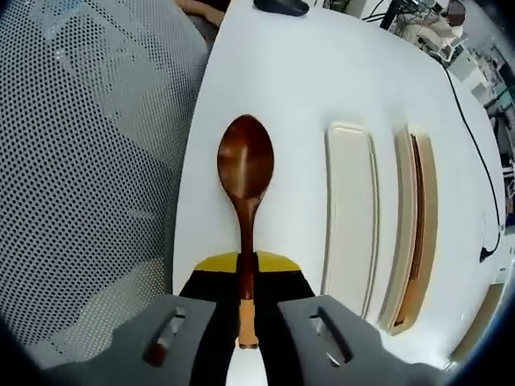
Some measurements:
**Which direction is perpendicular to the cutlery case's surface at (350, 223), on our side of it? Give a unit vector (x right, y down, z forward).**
x=0.04, y=-0.16, z=-0.99

